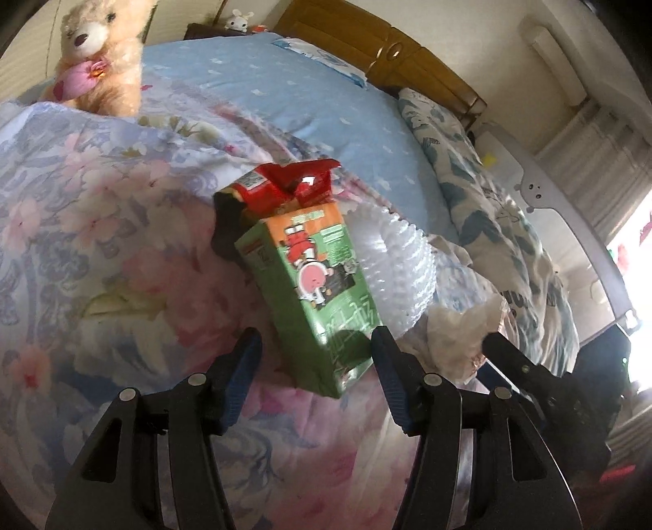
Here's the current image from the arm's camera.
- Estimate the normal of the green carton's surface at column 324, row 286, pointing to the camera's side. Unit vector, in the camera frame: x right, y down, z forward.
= [0.68, -0.22, -0.70]
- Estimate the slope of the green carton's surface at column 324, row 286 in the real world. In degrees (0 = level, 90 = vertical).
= 21 degrees.
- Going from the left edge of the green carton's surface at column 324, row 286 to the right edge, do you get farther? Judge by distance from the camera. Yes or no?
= Yes.
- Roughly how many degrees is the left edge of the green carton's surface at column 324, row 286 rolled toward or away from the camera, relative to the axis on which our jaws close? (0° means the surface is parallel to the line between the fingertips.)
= Toward by 39 degrees.
